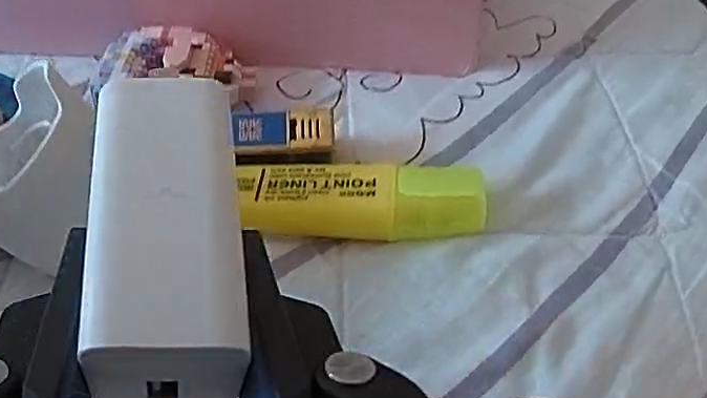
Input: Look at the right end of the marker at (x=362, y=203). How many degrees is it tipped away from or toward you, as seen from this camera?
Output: 4° toward me
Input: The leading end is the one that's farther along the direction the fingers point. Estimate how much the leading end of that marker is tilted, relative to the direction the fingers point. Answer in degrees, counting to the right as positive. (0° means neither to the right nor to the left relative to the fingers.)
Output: -68
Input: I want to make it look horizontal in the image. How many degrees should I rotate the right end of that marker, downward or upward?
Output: Turn it 2° upward
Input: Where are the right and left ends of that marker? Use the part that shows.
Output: (x=489, y=207) and (x=234, y=196)
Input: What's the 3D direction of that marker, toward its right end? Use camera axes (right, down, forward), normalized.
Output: [0.99, 0.05, -0.09]
